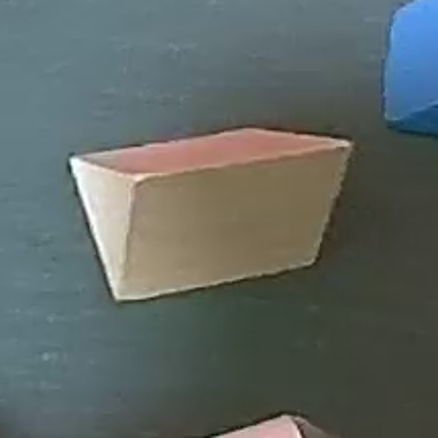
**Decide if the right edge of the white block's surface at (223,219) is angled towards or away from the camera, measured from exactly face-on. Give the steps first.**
Normal (right, down, forward): (0.34, 0.60, -0.72)
Result: Away.

